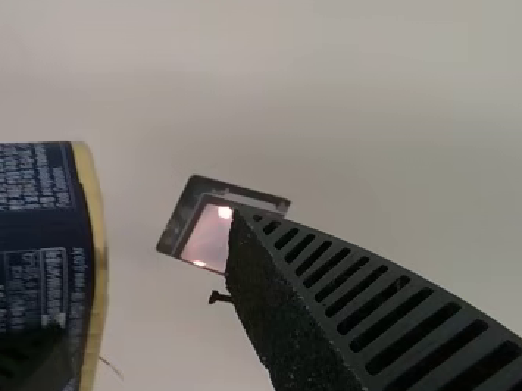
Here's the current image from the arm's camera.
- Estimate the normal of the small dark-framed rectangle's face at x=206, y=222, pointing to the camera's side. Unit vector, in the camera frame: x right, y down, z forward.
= (-0.22, -0.45, -0.87)
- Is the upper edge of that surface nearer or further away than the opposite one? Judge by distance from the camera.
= Further away
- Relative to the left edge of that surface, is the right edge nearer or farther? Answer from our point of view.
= Nearer
